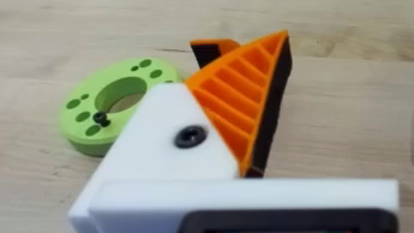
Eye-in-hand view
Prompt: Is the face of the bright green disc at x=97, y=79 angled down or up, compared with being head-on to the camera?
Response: Up

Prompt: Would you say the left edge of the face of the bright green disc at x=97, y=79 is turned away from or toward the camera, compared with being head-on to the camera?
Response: Away

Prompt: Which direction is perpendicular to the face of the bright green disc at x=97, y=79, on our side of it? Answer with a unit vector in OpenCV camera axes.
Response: [-0.29, -0.63, -0.72]

